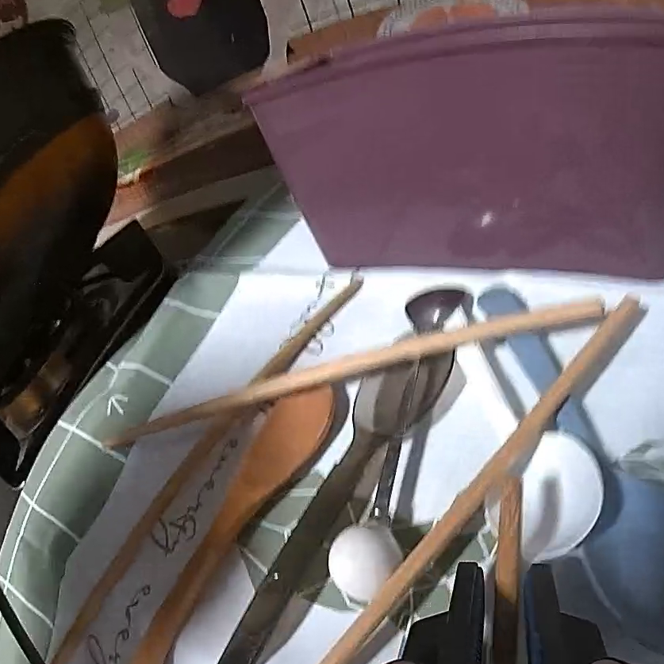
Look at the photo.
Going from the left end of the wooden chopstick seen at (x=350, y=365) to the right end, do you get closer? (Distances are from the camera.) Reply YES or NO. YES
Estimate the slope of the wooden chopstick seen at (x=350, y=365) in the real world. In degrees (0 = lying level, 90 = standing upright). 1 deg
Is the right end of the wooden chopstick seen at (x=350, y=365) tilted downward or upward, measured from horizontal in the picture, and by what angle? 16 deg up
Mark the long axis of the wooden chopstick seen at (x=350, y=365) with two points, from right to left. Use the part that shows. (x=604, y=307) and (x=107, y=446)
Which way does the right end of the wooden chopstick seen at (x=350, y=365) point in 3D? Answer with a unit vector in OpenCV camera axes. [0.89, -0.26, -0.37]
